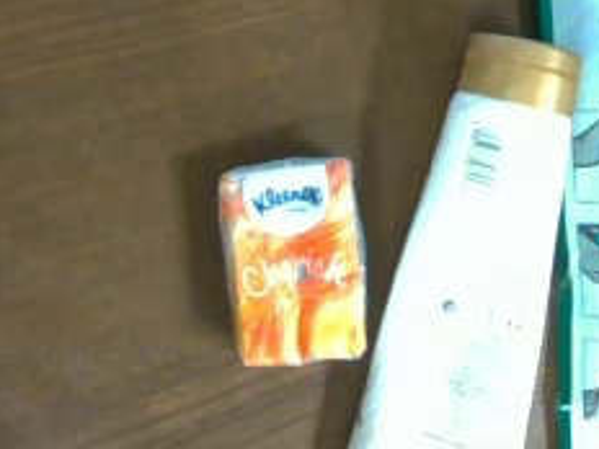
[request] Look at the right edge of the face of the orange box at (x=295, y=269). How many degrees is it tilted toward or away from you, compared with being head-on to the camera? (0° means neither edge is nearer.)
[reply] Away from me by 2 deg
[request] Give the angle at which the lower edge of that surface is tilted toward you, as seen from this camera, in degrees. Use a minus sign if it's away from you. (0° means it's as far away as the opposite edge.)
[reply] -8
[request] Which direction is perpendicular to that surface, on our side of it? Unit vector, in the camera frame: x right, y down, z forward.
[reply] x=0.03, y=0.09, z=-1.00
